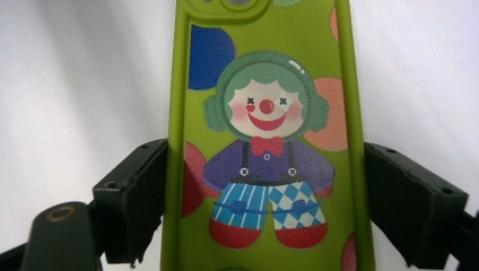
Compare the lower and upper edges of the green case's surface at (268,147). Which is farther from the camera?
Upper.
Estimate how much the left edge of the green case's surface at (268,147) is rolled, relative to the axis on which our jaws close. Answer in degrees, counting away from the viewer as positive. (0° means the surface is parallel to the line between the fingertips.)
1
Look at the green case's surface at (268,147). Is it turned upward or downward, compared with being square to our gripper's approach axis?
Up.
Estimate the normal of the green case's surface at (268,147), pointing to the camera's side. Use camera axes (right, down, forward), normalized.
[-0.01, -0.22, -0.98]
